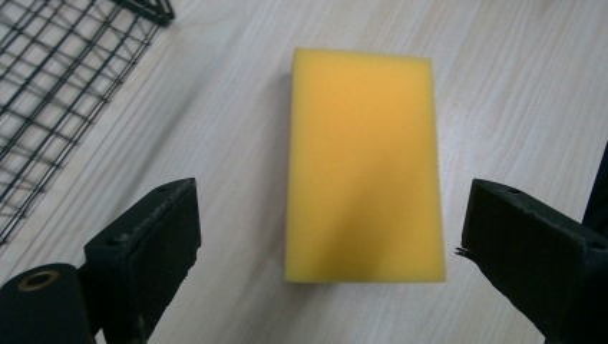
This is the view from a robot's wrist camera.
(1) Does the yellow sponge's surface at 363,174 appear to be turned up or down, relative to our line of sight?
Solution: Up.
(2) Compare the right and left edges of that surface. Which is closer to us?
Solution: The left edge.
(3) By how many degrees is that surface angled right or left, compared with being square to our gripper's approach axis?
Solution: 7° right.
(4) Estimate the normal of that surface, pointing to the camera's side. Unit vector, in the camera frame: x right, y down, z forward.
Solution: (0.10, -0.17, -0.98)
